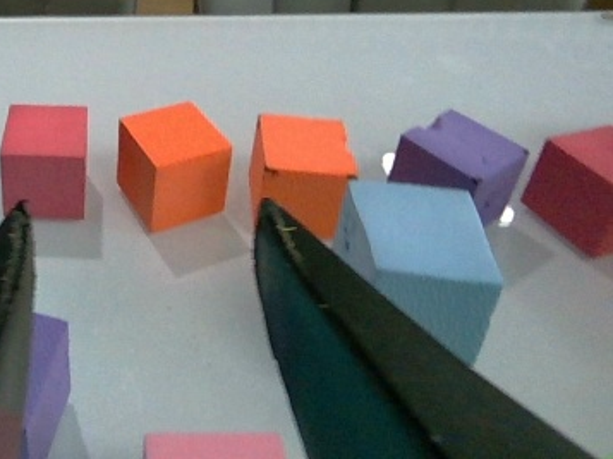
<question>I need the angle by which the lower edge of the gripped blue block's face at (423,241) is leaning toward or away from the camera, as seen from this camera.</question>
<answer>toward by 47 degrees</answer>
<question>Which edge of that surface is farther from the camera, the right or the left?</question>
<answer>right</answer>
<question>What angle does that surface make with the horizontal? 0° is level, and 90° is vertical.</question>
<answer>2 degrees</answer>
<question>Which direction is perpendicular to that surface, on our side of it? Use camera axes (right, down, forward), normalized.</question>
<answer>x=0.19, y=-0.71, z=-0.68</answer>
